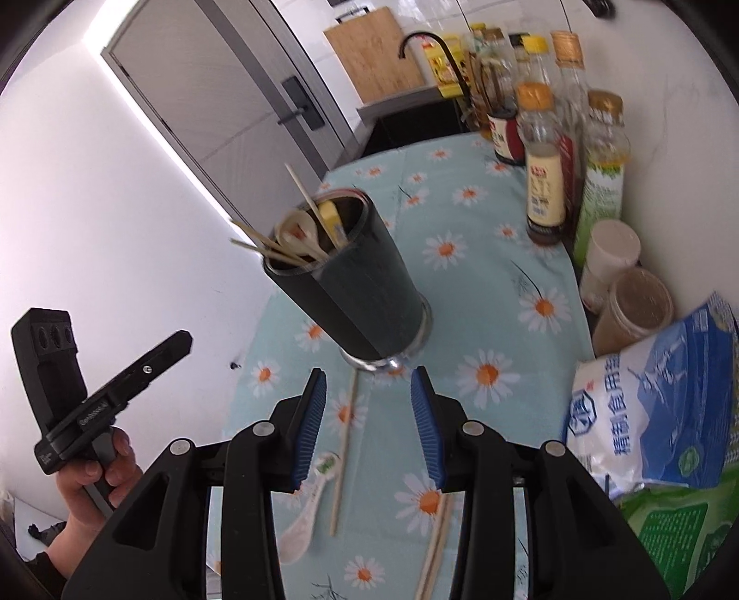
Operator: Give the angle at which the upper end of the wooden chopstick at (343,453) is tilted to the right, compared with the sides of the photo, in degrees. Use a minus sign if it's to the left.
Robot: 8
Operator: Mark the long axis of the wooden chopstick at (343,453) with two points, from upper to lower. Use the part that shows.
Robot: (356,368) and (331,536)
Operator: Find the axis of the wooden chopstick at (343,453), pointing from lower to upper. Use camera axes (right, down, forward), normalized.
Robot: (0.11, -0.80, 0.59)
